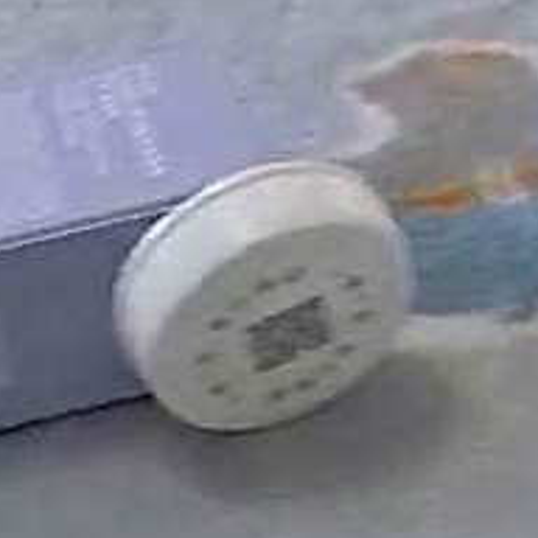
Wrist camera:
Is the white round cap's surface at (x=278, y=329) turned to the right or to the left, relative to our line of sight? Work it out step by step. Normal (right, down, forward): (0.40, 0.62, -0.68)
Result: To the right
